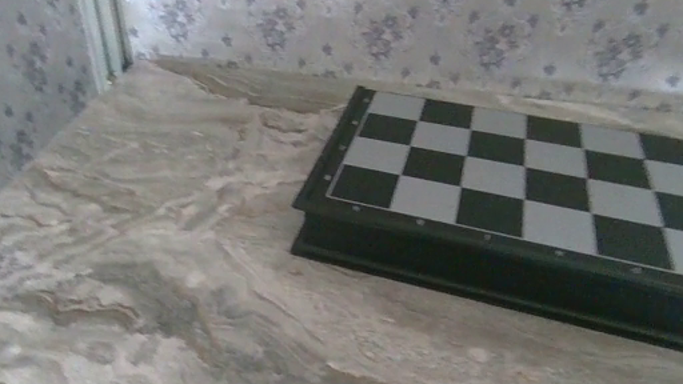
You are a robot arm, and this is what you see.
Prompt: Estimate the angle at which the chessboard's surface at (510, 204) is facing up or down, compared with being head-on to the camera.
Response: 54° up

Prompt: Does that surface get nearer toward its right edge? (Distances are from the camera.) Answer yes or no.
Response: no

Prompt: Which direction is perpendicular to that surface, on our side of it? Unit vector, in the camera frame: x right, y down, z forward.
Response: (0.09, -0.80, -0.59)

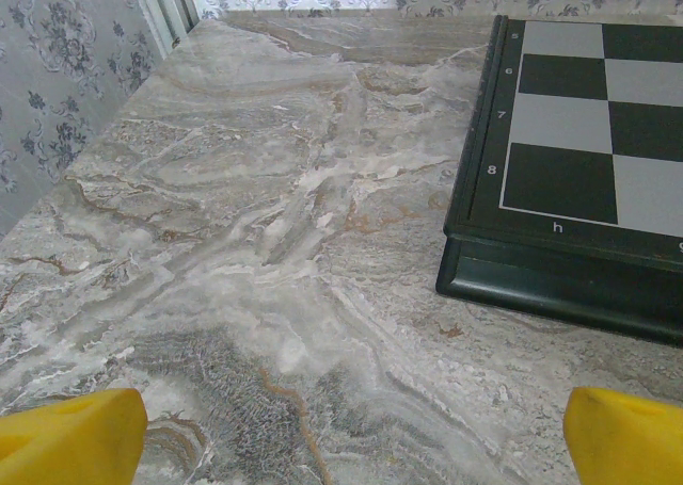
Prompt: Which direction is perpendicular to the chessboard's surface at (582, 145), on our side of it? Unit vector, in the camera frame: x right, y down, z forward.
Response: (-0.09, -0.64, -0.76)

